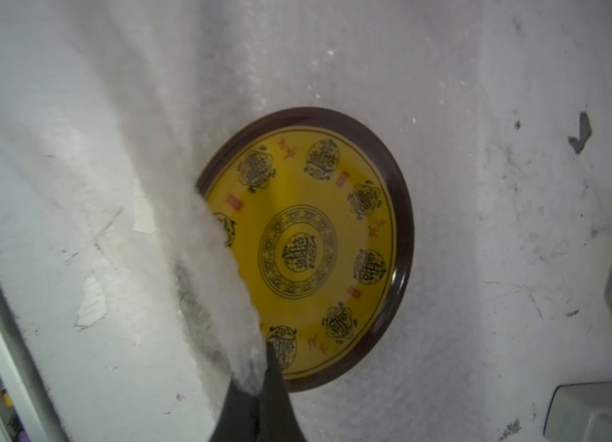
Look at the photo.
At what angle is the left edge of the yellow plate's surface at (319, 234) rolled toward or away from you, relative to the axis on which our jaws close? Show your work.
Normal (right, down, forward): x=0.37, y=0.10, z=-0.92
Line between the fingertips: x=0.98, y=0.01, z=0.20
Result: Toward by 11°.

